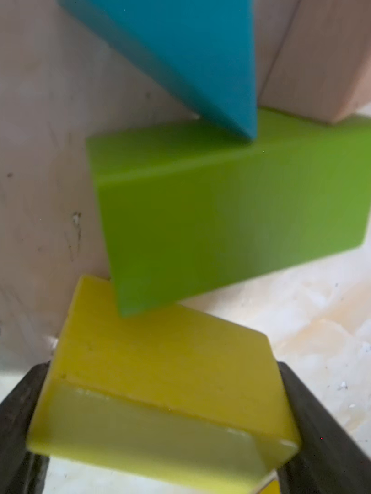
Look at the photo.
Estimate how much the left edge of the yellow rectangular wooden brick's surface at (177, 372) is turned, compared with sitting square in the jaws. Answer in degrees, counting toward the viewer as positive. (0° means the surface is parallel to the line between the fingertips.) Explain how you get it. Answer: Normal (right, down, forward): (0.41, -0.74, -0.54)
Line between the fingertips: (0.99, -0.01, 0.10)
Result: 21
